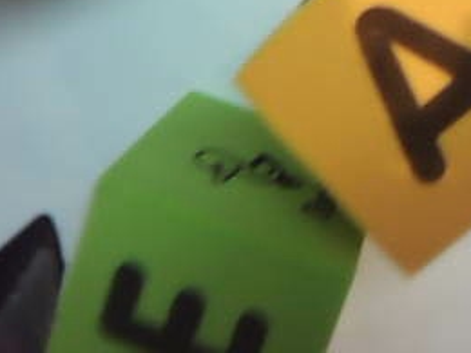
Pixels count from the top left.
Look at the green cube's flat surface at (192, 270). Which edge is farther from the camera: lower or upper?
Lower.
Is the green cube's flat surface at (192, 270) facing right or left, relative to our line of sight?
Left.
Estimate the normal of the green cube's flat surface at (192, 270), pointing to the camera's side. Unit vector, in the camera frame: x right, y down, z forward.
[-0.29, 0.36, -0.89]
